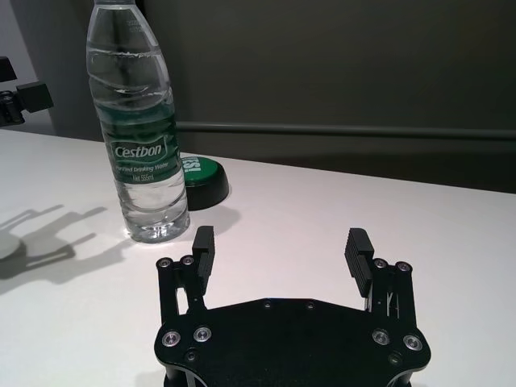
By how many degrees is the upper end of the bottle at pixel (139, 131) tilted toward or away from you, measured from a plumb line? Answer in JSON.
{"direction": "away", "degrees": 1}

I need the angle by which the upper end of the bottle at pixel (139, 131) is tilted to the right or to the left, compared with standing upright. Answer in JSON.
{"direction": "none", "degrees": 0}

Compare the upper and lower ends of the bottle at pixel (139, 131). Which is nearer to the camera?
The upper end.

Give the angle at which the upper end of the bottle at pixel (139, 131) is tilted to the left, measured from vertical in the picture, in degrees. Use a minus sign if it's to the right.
11

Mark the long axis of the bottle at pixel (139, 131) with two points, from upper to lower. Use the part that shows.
(113, 0) and (162, 241)

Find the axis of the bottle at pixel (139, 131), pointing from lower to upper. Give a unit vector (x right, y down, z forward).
x=-0.01, y=-0.87, z=-0.49

